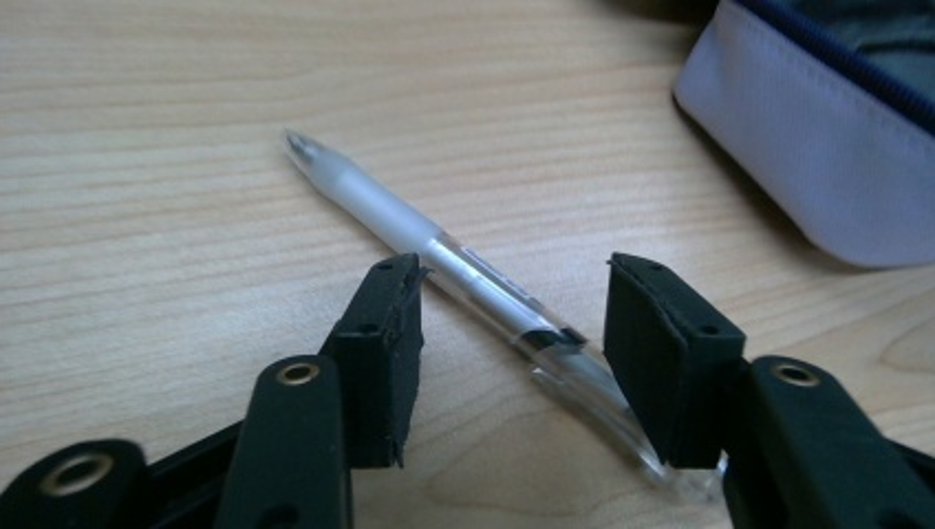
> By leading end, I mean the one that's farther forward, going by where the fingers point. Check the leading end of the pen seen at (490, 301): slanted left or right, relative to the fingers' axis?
Left.
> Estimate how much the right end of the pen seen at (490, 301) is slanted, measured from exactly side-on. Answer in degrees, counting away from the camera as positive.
-8
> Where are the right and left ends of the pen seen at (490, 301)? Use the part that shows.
(710, 490) and (290, 128)
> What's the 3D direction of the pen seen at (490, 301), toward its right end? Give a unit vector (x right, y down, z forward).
x=0.75, y=0.64, z=-0.19
